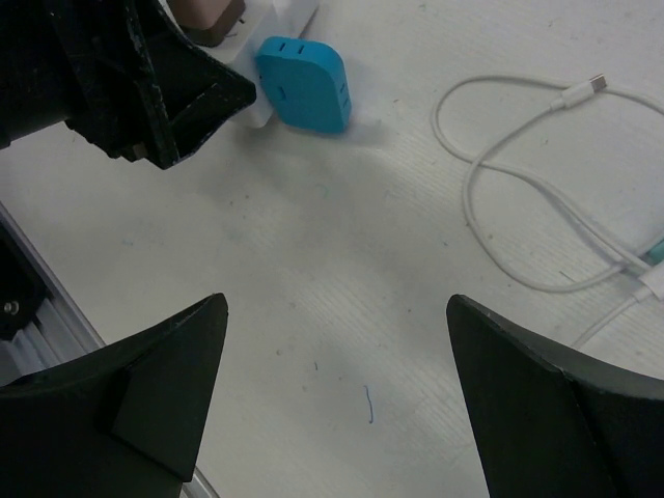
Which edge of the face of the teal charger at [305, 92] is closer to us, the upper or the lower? Upper
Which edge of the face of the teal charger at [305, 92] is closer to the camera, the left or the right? Right
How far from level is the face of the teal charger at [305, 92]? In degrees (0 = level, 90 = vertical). 71 degrees
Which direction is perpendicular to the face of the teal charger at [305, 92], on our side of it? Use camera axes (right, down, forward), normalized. x=-0.36, y=0.87, z=-0.33
